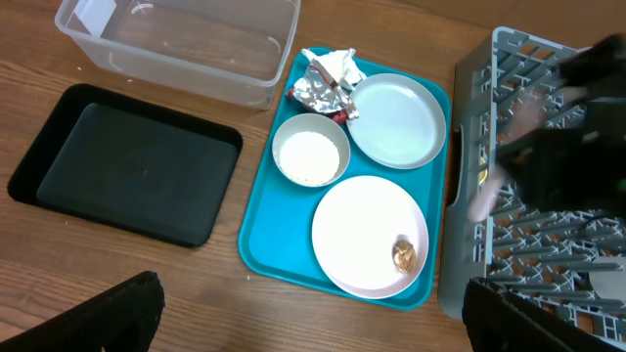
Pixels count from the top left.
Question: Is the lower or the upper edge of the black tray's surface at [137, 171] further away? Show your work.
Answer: Normal (right, down, forward): [0.16, -0.29, -0.94]
Result: upper

